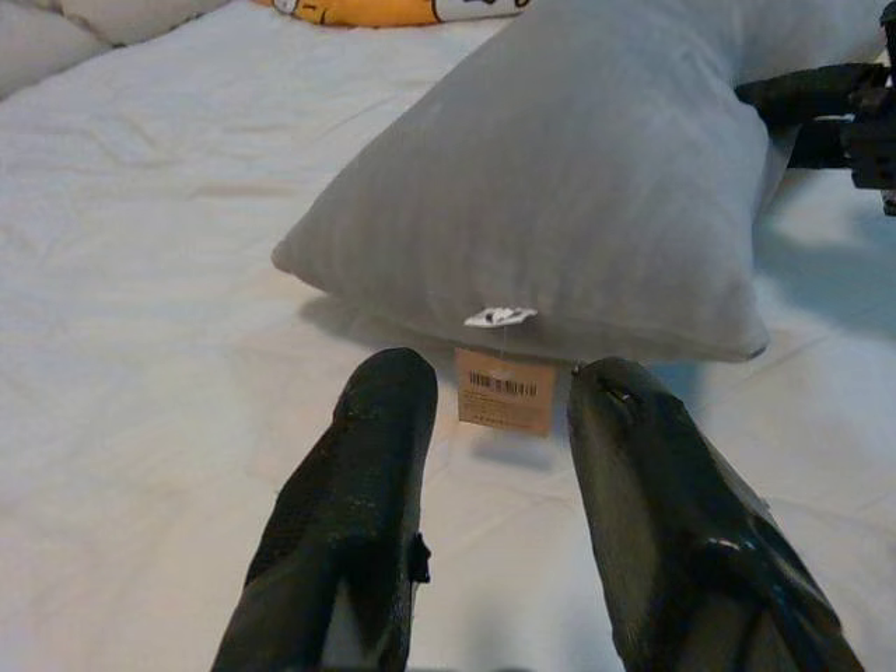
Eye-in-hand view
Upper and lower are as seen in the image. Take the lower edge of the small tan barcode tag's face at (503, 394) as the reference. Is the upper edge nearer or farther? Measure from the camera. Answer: Nearer.
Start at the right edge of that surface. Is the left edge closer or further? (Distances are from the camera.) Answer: Further.
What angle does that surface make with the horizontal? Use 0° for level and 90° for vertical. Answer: 76°.
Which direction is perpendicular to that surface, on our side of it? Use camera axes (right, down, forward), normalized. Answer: x=-0.40, y=0.52, z=-0.75
